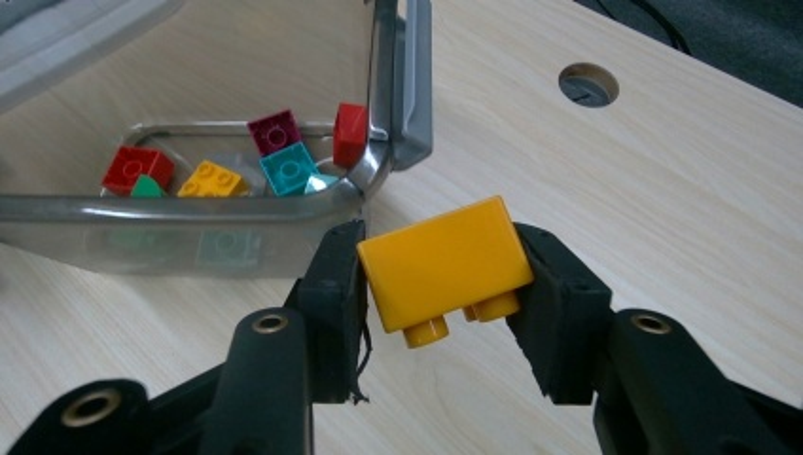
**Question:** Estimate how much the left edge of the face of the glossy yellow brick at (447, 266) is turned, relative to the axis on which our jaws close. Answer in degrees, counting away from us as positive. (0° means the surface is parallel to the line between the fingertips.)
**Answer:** 1

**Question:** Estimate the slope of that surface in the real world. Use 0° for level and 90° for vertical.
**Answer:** 19°

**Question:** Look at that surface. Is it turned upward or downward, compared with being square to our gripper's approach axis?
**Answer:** up

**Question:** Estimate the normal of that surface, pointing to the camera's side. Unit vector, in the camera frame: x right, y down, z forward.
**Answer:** (-0.02, -0.10, -0.99)

